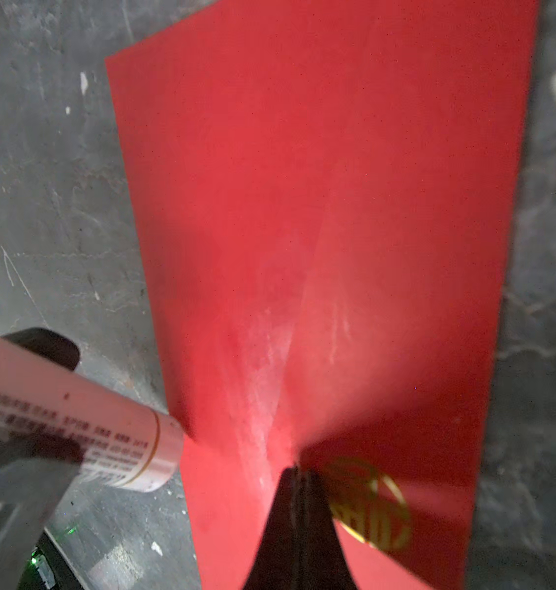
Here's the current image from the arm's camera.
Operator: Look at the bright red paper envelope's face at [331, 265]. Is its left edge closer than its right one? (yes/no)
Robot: No.
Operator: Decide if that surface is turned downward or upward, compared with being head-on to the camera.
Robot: Downward.
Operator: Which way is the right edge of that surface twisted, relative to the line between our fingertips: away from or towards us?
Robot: Towards us.
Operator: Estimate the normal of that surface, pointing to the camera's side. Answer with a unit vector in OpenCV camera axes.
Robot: (-0.62, 0.26, -0.74)
